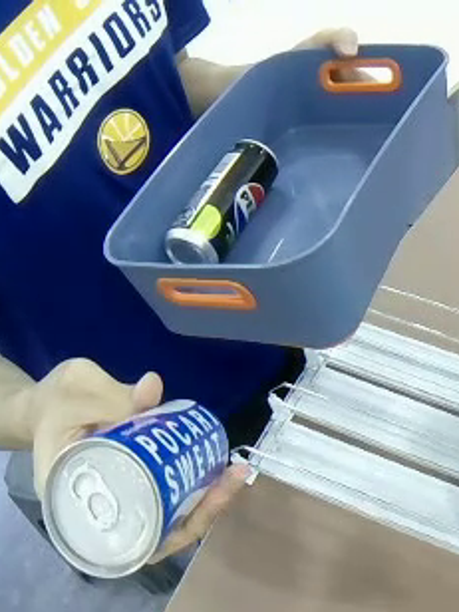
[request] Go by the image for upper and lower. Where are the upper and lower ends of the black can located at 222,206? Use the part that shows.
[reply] 268,148 and 180,267
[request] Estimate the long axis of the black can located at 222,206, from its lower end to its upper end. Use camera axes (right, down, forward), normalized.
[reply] x=0.45, y=-0.74, z=0.51
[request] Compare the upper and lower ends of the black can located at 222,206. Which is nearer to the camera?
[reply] lower
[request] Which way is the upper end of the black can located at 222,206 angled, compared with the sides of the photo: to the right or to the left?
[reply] right
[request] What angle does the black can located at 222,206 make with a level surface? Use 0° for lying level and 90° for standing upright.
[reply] 2 degrees
